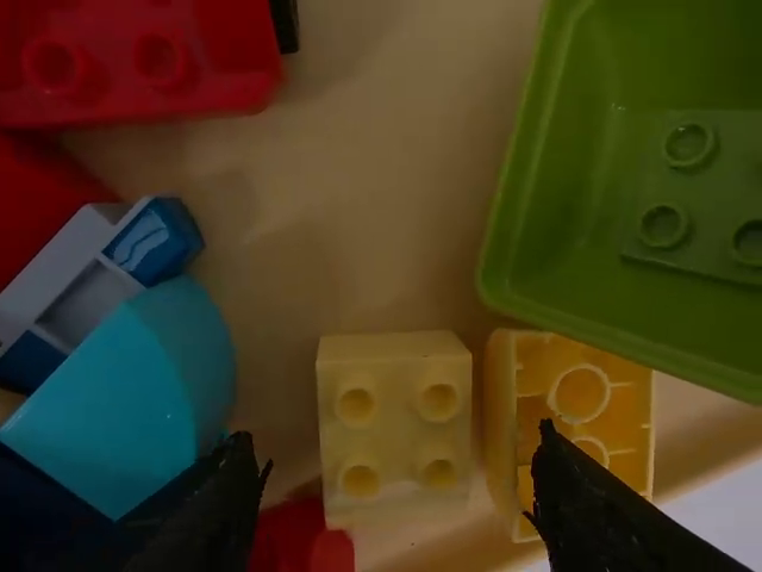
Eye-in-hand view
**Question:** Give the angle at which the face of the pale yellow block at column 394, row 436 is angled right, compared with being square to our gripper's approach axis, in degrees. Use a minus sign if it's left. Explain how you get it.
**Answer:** Normal (right, down, forward): (0.07, 0.12, -0.99)
Fingers: (0.02, -0.43, 0.90)
Result: 5

